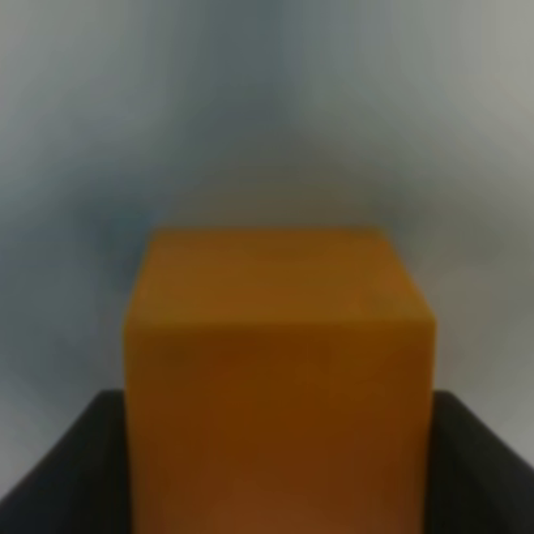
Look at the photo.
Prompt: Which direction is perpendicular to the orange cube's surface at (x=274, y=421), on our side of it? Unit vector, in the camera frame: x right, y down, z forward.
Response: [0.06, 0.26, -0.96]

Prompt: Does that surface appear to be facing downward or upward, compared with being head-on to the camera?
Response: downward

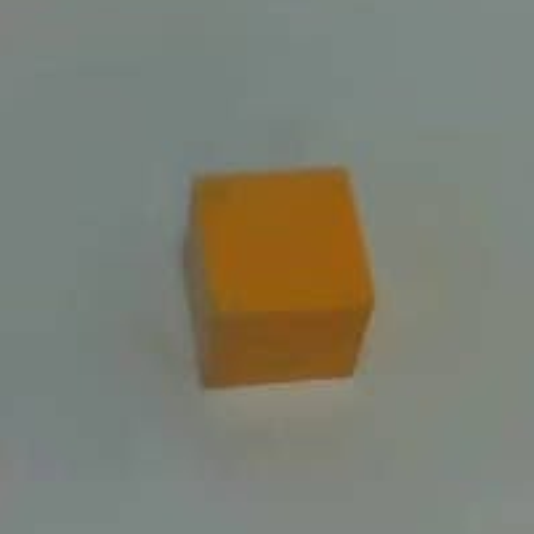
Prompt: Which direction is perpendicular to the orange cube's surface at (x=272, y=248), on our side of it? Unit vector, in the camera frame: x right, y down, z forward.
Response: [0.05, -0.50, -0.86]

